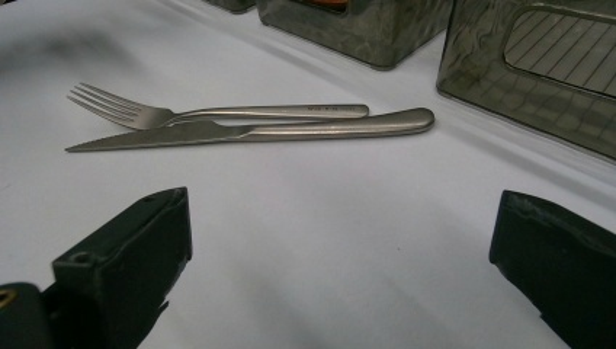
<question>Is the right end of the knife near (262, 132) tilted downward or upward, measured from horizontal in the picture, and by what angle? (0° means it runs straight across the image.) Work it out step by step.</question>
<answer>Ends: right (433, 124); left (64, 142)
Result: upward by 3°</answer>
